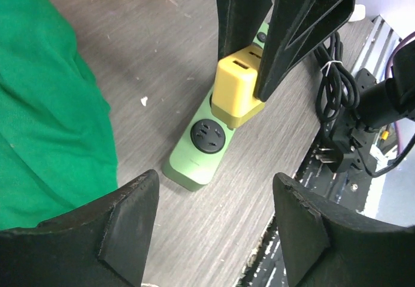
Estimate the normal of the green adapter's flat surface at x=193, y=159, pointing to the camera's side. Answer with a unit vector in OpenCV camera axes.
(0.34, -0.29, -0.90)
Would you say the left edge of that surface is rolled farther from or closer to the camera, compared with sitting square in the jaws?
closer
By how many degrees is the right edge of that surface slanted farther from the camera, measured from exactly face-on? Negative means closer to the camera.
17
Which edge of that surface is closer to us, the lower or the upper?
lower
